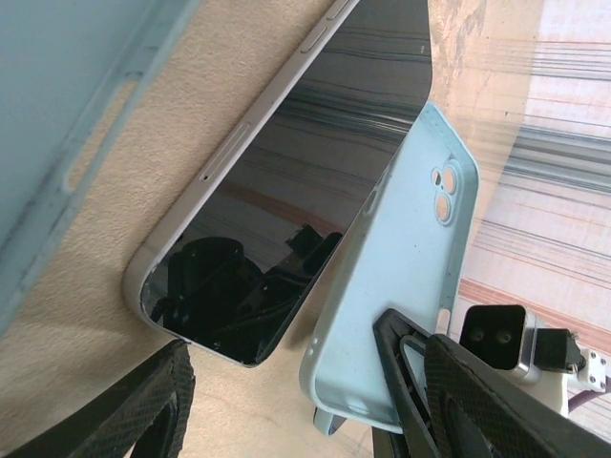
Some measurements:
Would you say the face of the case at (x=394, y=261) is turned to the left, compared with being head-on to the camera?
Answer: No.
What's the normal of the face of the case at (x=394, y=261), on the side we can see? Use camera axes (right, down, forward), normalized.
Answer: [0.66, 0.04, -0.75]
